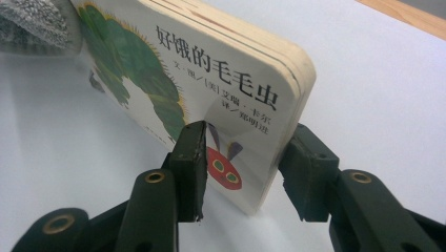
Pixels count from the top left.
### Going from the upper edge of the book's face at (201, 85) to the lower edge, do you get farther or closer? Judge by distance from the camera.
Farther

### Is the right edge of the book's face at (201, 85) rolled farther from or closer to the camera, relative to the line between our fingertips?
Closer to the camera

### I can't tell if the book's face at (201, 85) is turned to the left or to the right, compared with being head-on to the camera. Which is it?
To the left

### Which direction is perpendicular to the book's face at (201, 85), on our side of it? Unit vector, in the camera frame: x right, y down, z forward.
(-0.64, 0.55, -0.53)

